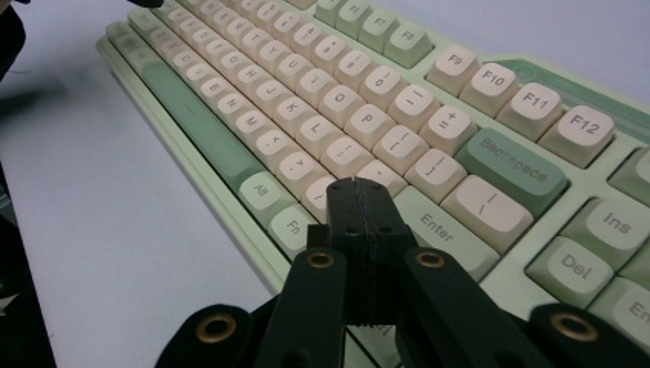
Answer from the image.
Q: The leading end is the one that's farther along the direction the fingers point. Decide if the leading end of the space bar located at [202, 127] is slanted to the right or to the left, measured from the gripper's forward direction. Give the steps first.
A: Ends: upper [148, 65]; lower [249, 182]
Axis, lower to upper (right, down, forward): (-0.63, -0.60, 0.50)
Fingers: (-0.01, -0.31, 0.95)
Result: left
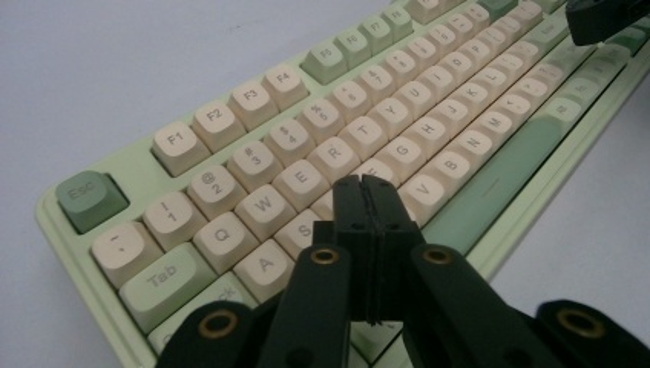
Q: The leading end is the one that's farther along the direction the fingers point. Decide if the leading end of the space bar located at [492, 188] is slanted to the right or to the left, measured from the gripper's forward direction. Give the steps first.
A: Ends: upper [551, 119]; lower [439, 249]
Axis, lower to upper (right, down, forward): (0.71, -0.58, 0.40)
Fingers: (0.00, -0.30, 0.95)
Result: right
